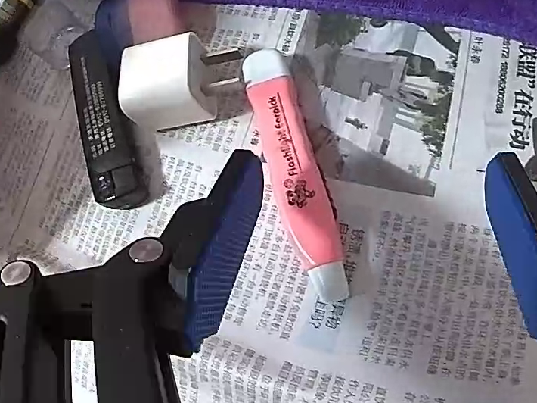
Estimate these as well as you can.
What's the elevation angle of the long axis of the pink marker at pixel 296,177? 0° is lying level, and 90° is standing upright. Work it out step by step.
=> Ends: upper 257,51; lower 341,300
Axis, lower to upper (right, down, forward): [-0.27, -0.92, 0.28]
Up: [-0.31, -0.20, -0.93]
Result: 0°
